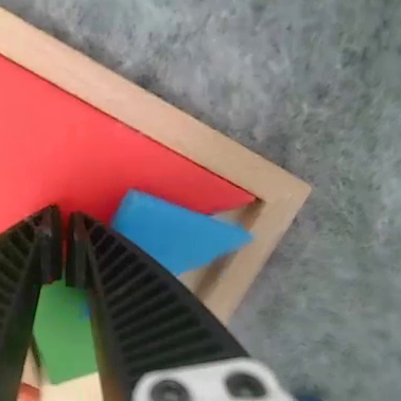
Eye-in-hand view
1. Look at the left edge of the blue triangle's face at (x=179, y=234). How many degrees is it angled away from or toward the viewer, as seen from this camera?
toward by 19°
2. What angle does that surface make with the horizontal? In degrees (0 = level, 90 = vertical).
4°
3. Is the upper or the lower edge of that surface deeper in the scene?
lower
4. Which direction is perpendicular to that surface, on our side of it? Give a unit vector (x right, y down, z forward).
x=0.34, y=0.36, z=-0.87
